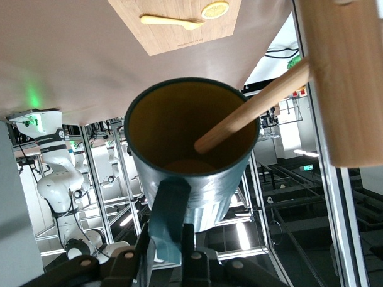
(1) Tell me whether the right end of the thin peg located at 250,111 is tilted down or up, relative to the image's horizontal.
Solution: Up
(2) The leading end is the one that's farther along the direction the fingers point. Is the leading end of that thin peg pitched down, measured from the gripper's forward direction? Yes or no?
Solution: Yes
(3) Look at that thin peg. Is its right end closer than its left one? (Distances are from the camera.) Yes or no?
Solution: Yes
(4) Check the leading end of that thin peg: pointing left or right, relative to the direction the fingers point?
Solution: Left
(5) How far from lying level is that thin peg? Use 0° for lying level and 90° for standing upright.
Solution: 20 degrees
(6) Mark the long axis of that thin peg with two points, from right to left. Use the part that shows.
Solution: 314,64 and 196,150
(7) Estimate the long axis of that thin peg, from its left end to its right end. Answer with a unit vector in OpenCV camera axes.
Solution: x=0.59, y=-0.46, z=-0.66
